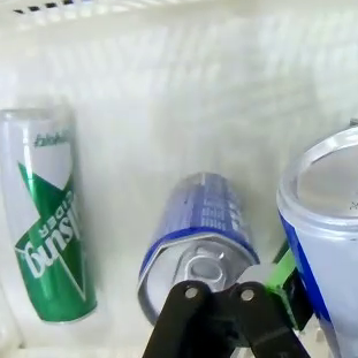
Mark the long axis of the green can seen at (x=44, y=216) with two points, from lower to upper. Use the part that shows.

(x=65, y=322) and (x=38, y=108)

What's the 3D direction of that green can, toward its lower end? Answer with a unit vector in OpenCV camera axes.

(0.03, 0.99, 0.15)

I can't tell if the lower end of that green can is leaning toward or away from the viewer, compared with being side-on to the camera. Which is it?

Away from the viewer.

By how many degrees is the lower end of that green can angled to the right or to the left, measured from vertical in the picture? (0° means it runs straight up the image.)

To the right by 7°.

